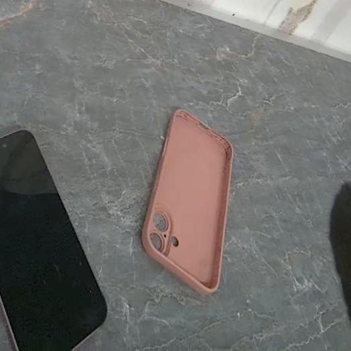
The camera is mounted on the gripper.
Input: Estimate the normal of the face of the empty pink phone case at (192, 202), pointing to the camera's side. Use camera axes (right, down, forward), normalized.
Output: [0.50, -0.42, -0.75]
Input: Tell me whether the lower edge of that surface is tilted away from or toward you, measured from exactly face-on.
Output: toward
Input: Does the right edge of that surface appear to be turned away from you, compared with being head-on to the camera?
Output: yes
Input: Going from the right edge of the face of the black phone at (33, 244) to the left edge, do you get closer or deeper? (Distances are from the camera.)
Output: closer
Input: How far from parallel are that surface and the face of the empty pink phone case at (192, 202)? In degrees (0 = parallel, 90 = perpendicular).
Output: 2 degrees
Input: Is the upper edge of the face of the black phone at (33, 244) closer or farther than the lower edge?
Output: farther
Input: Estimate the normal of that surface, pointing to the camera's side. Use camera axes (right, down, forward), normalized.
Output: [0.51, -0.39, -0.77]
